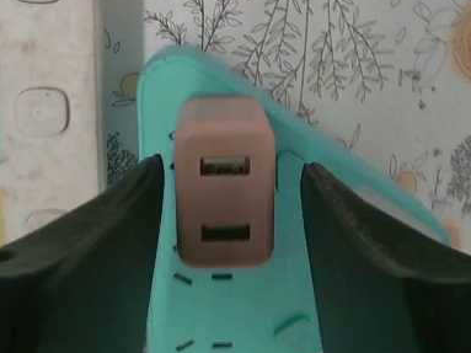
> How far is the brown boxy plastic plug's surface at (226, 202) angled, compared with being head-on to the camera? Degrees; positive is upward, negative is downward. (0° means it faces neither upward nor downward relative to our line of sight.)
-22
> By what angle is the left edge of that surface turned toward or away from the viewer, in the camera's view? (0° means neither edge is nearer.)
Toward the viewer by 4 degrees
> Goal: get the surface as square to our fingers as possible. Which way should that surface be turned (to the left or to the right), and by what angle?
Turn it to the left by 6 degrees
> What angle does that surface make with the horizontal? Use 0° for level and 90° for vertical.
10 degrees
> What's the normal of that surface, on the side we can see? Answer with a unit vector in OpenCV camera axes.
x=0.08, y=0.33, z=-0.94
